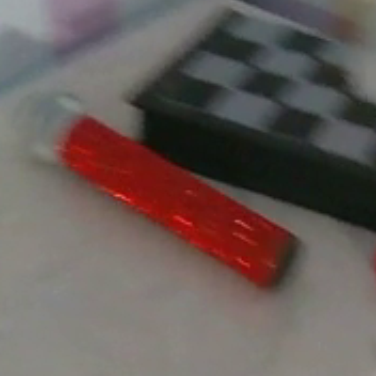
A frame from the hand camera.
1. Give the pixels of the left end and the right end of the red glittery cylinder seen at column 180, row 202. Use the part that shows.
column 65, row 131 and column 289, row 269
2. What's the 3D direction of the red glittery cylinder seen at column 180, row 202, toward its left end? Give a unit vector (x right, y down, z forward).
[-0.74, -0.44, 0.51]
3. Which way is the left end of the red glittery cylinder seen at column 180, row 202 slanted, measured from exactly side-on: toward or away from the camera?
Away from the camera.
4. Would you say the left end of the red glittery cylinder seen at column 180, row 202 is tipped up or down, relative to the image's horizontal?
Up.
